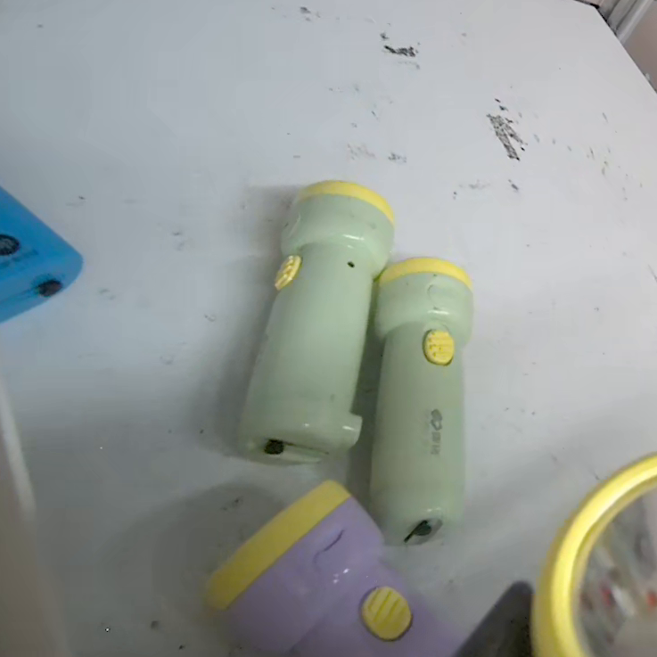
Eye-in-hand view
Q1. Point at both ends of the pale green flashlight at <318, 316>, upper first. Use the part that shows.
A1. <346, 182> and <288, 460>

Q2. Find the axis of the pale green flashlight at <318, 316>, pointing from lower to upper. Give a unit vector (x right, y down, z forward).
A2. [0.13, -0.84, 0.52]

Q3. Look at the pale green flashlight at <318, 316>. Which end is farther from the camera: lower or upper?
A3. the upper end

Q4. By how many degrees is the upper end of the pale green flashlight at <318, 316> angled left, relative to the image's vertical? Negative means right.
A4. -12

